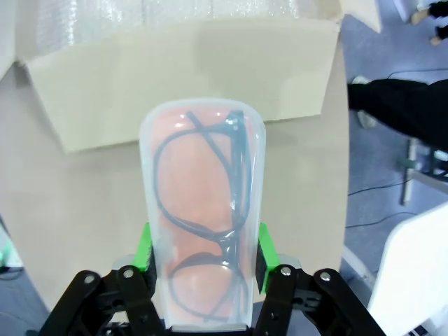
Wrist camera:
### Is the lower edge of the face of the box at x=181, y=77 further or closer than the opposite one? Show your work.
Normal (right, down, forward): [0.20, 0.71, -0.68]
Result: Further

